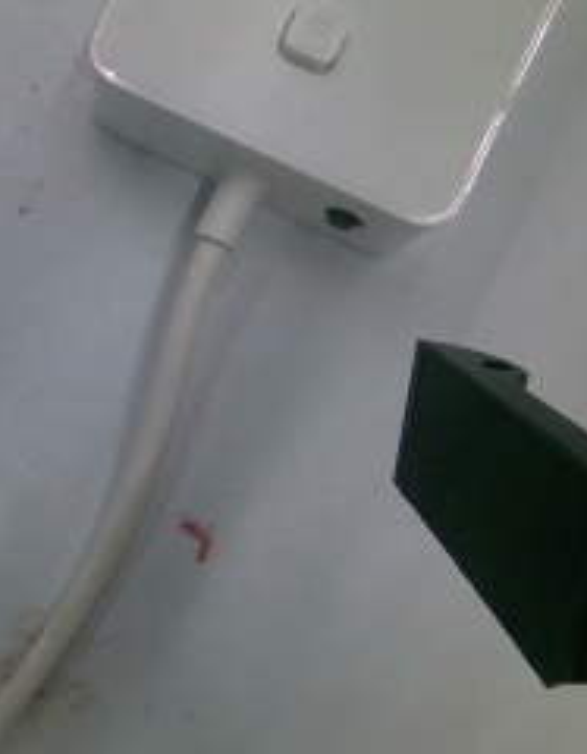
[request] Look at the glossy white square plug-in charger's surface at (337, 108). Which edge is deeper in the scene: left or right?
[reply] right
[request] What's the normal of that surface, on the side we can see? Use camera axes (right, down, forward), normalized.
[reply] x=0.23, y=-0.03, z=-0.97
